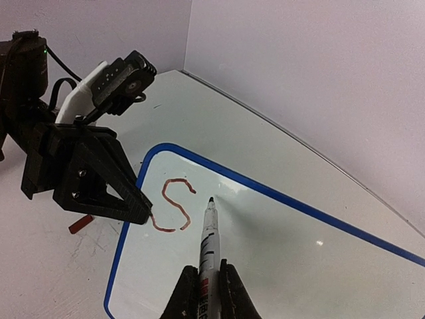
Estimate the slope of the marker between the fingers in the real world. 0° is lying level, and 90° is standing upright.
25°
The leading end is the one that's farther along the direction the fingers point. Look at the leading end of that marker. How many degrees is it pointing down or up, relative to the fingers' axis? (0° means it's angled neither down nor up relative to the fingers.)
7° down
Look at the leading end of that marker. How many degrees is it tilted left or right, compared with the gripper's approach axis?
2° right
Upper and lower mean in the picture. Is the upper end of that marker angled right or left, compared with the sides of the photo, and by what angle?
1° right
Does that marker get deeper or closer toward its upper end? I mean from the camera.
deeper
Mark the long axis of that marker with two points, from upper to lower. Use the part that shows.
(x=211, y=197) and (x=208, y=318)
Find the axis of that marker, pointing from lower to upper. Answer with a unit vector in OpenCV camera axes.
x=0.01, y=-0.33, z=0.94
